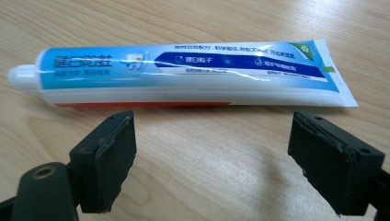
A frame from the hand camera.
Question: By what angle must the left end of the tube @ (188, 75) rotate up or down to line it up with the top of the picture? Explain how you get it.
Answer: Ends: left (8, 81); right (362, 70)
Result: Turn it up by 2°.

